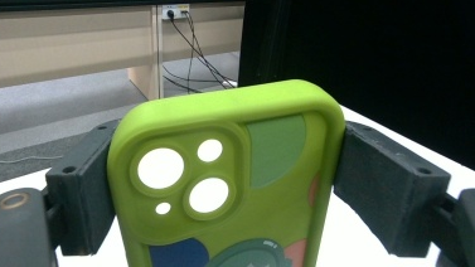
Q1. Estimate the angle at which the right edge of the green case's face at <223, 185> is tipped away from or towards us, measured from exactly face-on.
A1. 18 degrees away from us

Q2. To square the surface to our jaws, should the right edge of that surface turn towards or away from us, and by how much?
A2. Turn it 12 degrees towards us

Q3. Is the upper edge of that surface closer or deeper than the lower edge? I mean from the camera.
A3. Closer

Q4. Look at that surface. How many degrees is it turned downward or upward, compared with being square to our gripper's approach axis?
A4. 1 degree downward

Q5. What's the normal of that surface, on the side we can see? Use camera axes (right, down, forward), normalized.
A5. [0.31, 0.39, -0.87]

